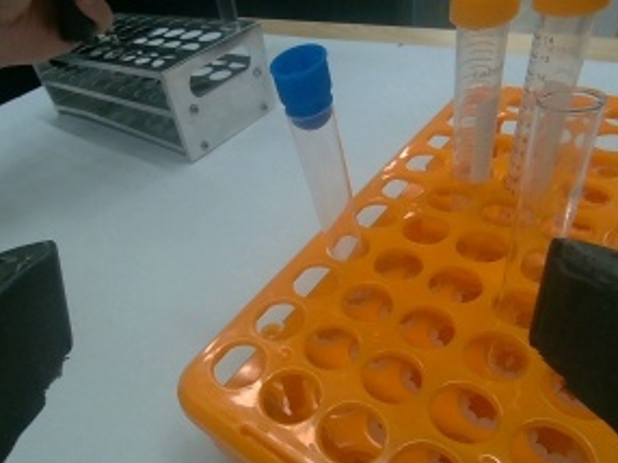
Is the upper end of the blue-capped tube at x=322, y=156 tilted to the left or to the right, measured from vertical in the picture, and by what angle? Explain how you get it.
Ends: upper x=293, y=47; lower x=348, y=258
Result: left by 15 deg
